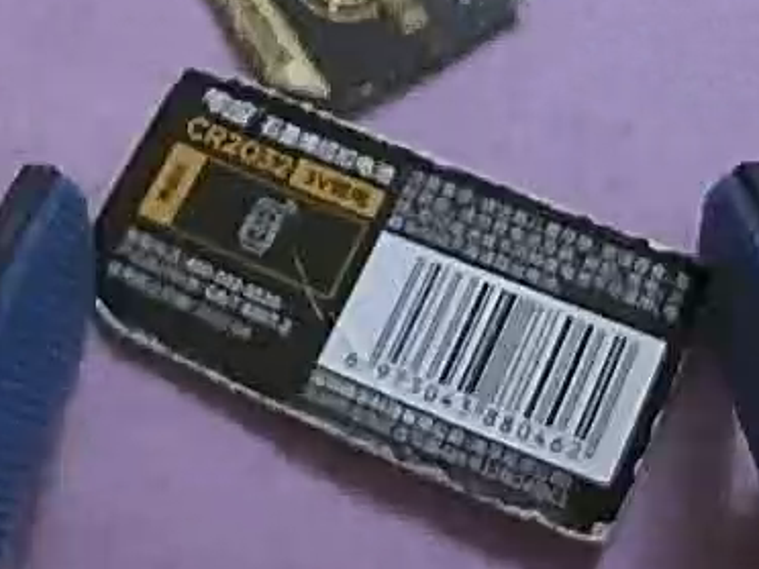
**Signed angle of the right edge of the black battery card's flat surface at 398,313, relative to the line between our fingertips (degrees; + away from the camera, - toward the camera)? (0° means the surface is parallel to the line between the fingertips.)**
-2

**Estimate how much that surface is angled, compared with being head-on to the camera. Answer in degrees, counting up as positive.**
13

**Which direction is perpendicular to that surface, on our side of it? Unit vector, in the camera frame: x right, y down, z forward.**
(-0.03, -0.24, -0.97)

